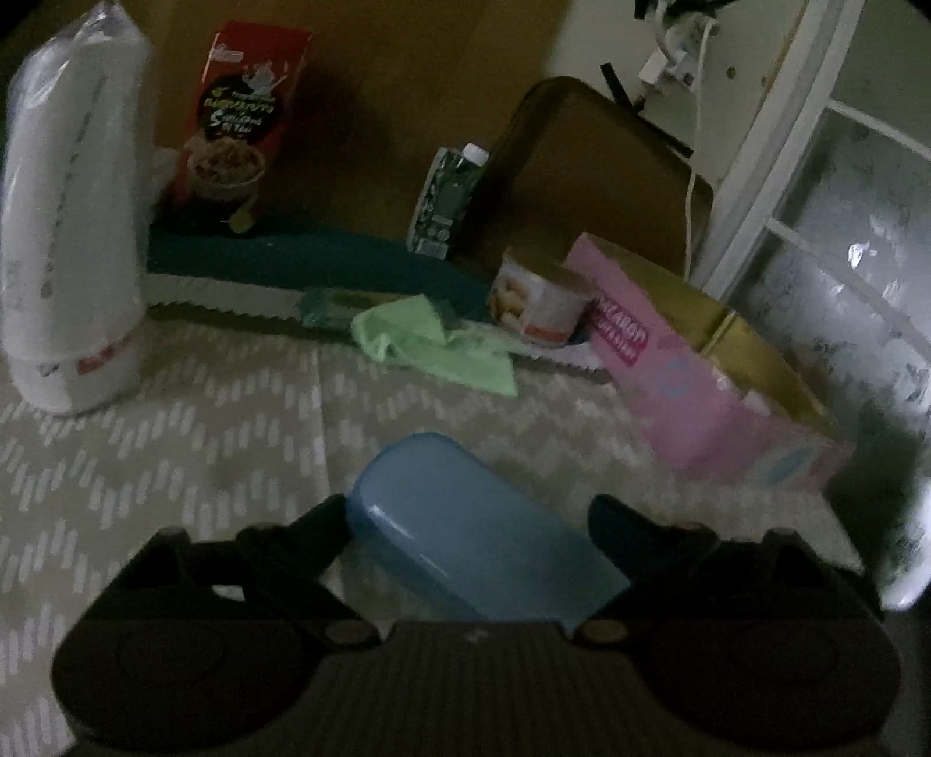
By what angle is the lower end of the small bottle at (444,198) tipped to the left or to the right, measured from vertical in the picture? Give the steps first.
Ends: lower (421,255); upper (468,141)
Result: 22° to the left
